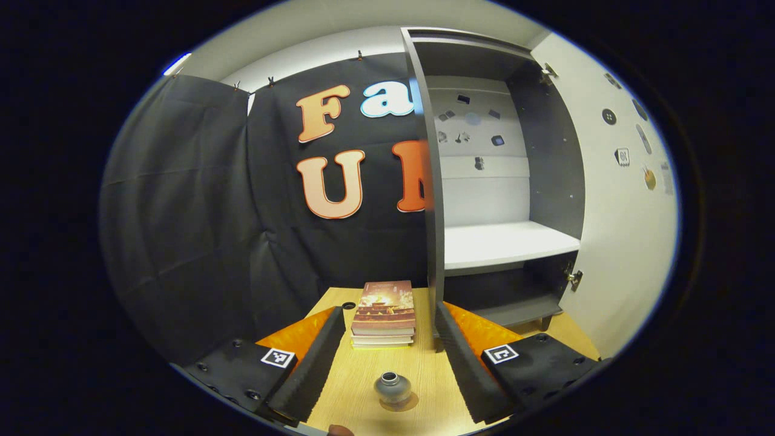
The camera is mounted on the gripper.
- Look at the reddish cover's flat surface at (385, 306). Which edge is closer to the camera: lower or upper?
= Lower
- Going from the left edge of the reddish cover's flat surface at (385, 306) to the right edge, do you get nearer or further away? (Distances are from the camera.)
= Nearer
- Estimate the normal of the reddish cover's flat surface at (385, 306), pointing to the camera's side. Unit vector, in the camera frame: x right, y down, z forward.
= x=-0.09, y=-0.97, z=-0.23
